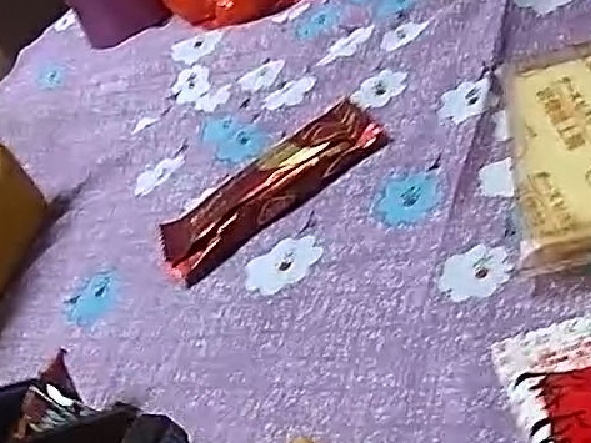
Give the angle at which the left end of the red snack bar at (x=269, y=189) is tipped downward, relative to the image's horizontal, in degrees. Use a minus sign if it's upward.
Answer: 36
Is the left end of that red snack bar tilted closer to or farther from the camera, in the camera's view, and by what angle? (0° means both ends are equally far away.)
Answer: Farther from the camera by 6 degrees.
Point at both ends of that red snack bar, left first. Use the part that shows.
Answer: (x=165, y=265) and (x=373, y=114)
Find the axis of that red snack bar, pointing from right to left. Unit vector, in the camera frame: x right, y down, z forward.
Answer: [-0.81, 0.58, 0.10]
